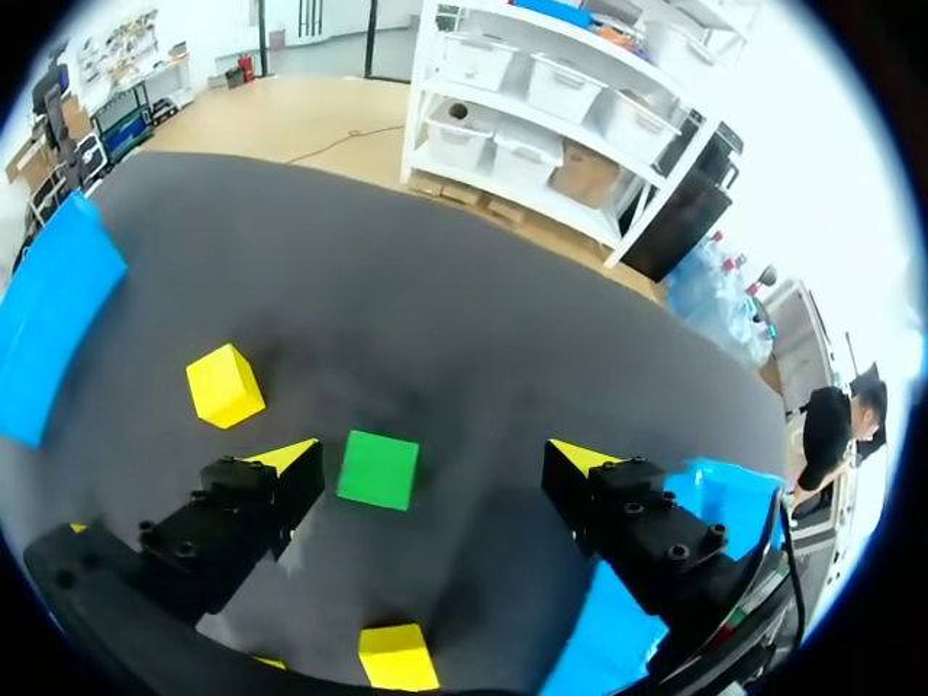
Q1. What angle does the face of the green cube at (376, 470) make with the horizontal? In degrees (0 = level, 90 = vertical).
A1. 1 deg.

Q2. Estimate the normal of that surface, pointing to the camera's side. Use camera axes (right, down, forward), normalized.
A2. (0.24, -0.44, -0.86)

